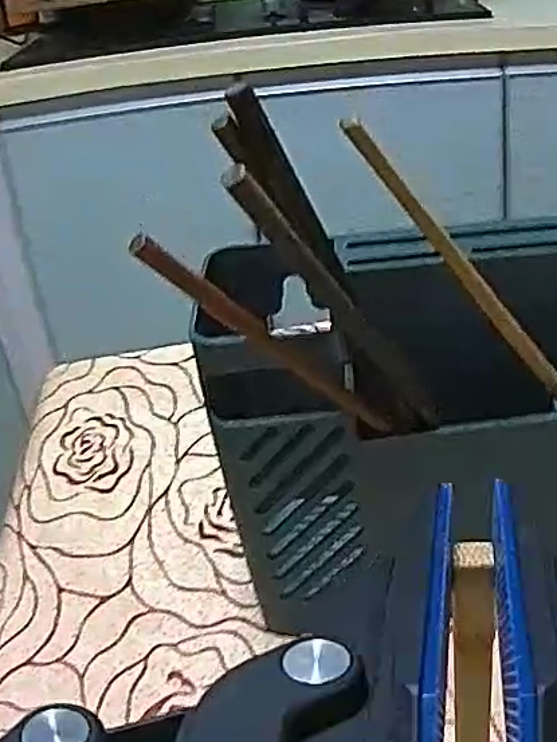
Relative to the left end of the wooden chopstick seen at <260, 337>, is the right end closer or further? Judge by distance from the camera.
Further.
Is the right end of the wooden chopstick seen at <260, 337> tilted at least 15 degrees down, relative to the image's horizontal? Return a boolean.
True
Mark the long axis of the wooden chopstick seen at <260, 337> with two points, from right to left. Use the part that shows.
<390, 434> and <133, 238>
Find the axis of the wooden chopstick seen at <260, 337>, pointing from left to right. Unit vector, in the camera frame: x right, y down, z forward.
x=0.62, y=0.45, z=0.64
